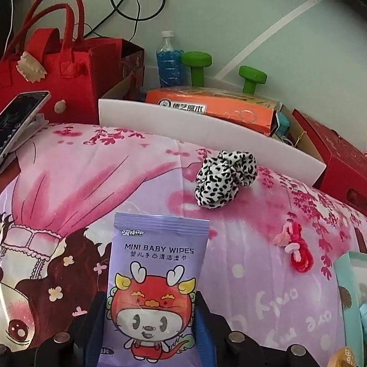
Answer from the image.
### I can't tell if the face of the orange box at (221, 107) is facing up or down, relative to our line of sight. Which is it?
Up

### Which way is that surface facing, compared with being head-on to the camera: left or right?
Left

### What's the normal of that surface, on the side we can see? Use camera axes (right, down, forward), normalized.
[-0.35, -0.16, -0.92]

